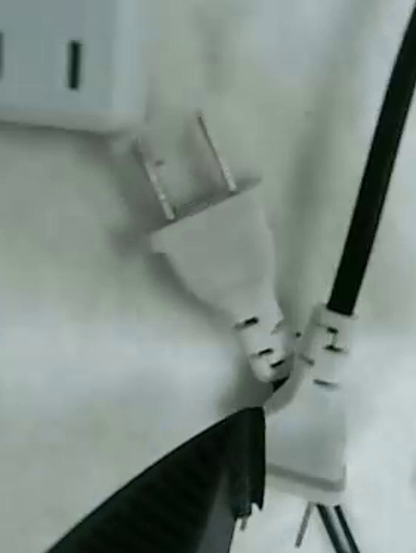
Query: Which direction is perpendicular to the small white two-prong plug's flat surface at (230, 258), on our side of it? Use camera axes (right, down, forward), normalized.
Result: [-0.05, 0.20, -0.98]
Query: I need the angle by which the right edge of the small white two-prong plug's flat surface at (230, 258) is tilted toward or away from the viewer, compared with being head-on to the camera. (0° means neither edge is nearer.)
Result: toward by 1 degree
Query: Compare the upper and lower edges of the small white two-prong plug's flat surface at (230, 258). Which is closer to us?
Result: upper
